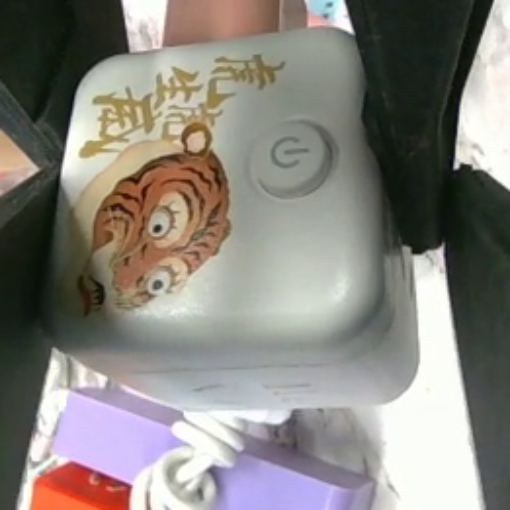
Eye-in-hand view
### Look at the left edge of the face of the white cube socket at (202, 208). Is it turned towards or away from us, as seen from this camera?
Away from us.

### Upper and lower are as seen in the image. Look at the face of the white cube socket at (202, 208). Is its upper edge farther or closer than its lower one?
Farther.

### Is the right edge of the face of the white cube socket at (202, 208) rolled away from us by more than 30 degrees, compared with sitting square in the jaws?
No.

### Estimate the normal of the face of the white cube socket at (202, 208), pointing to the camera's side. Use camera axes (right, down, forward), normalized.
x=-0.28, y=-0.33, z=-0.90

